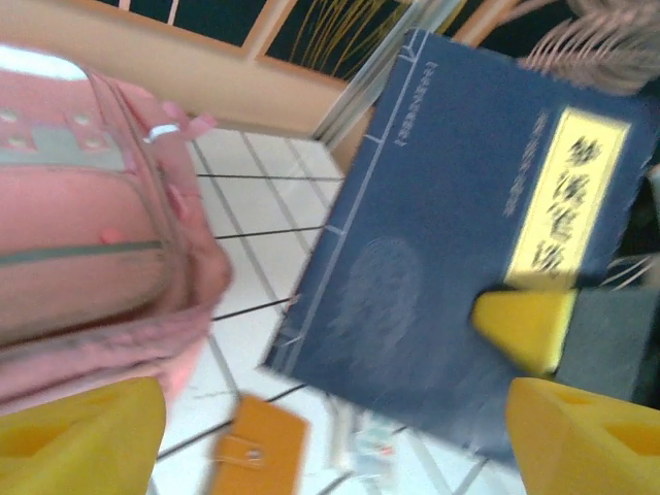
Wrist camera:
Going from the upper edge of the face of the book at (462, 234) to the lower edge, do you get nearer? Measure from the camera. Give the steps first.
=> Normal (right, down, forward): x=0.03, y=-0.15, z=-0.99
Result: yes
